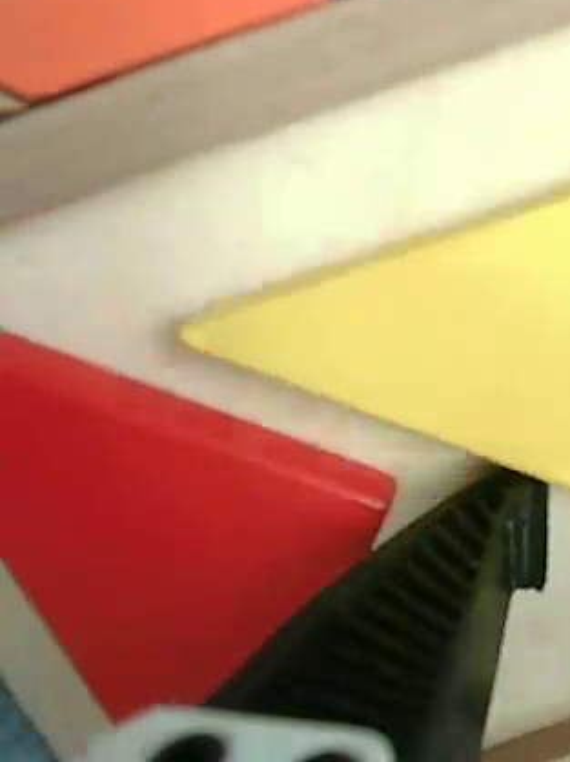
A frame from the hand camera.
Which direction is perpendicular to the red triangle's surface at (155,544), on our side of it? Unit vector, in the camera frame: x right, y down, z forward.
[-0.19, 0.43, -0.88]
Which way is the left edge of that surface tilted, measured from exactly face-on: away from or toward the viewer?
Away from the viewer.
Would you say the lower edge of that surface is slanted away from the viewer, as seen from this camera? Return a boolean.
True
